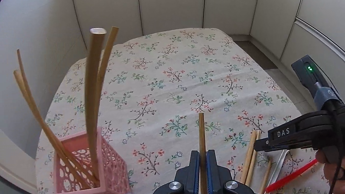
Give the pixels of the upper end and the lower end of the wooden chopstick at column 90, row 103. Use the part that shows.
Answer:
column 99, row 28 and column 98, row 178
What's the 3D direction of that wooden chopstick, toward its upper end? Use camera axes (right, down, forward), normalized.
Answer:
x=0.38, y=-0.70, z=-0.60
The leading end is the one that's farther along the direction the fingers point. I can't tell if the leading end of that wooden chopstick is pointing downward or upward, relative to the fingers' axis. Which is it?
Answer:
downward
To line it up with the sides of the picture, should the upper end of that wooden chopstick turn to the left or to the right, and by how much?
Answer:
0 degrees
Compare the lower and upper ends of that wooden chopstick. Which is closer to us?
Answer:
the upper end
